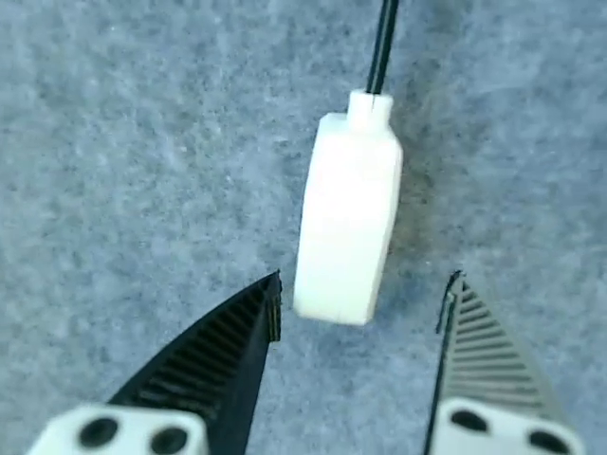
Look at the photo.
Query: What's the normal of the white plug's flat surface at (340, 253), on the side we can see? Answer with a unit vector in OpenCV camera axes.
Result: [-0.16, 0.35, -0.92]
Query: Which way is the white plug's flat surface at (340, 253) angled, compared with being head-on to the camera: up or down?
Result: Down
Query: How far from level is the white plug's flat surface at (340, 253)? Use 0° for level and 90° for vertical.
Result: 5°
